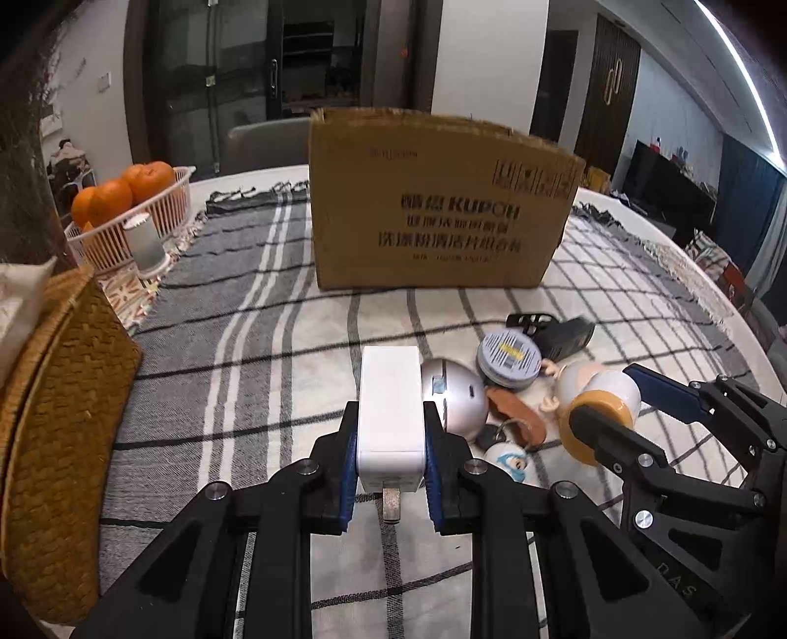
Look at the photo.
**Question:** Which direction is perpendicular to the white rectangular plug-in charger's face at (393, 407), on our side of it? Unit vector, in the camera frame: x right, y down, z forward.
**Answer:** (0.03, -0.72, -0.69)

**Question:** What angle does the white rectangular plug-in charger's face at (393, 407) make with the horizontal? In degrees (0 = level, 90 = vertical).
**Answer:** 3 degrees

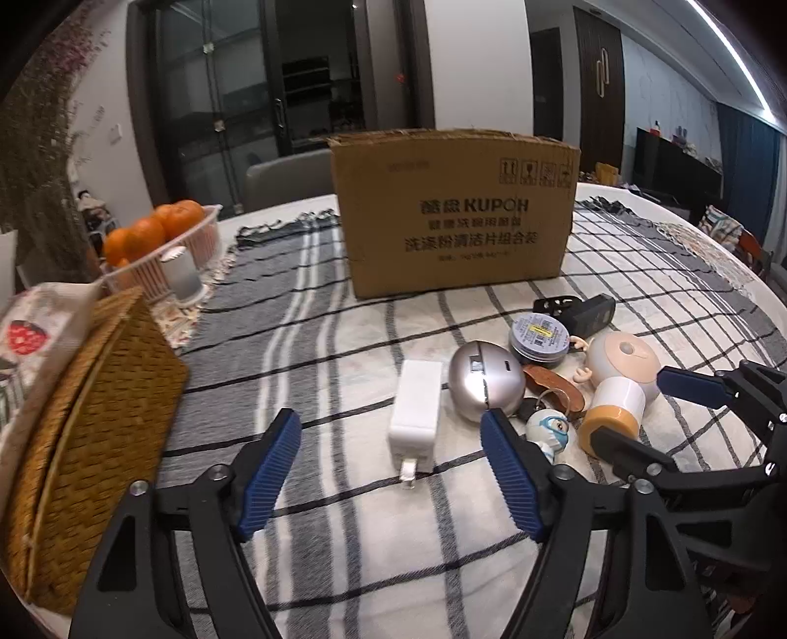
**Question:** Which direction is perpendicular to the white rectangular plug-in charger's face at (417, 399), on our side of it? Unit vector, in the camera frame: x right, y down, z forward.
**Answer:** (-0.06, -0.79, -0.61)

